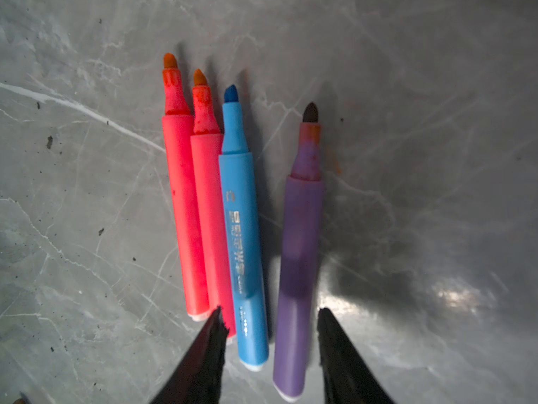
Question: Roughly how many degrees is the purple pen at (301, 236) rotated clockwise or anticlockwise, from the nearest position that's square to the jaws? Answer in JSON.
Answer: {"direction": "clockwise", "degrees": 4}

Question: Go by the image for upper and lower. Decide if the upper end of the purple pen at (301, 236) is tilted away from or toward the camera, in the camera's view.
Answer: Toward

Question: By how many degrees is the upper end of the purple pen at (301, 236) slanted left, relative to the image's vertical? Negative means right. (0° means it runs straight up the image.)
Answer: -5

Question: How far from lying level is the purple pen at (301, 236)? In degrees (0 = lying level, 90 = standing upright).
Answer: 2°

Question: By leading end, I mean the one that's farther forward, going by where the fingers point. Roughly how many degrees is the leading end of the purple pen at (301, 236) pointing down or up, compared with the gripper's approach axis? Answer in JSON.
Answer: {"direction": "up", "degrees": 74}

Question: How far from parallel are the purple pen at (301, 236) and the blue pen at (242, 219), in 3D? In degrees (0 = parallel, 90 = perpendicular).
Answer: 8°

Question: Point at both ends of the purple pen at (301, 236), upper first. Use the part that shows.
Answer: (313, 102) and (287, 401)

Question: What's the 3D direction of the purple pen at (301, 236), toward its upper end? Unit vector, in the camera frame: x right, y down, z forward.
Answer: [0.06, -0.97, -0.25]

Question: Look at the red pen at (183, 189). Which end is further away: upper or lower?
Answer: The lower end

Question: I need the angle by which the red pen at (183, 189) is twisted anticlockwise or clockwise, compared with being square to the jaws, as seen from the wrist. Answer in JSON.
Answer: {"direction": "anticlockwise", "degrees": 4}

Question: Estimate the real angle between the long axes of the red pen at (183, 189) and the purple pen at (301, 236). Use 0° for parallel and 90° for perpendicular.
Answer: 8°

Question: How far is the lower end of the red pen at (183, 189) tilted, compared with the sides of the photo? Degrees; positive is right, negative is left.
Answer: 7

